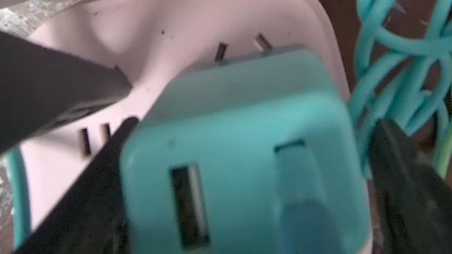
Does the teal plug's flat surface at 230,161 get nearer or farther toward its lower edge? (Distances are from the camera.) farther
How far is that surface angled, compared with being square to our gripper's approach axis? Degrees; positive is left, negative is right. -3
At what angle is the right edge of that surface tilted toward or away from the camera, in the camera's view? 0 degrees
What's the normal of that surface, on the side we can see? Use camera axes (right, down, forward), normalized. (-0.02, 0.26, -0.96)
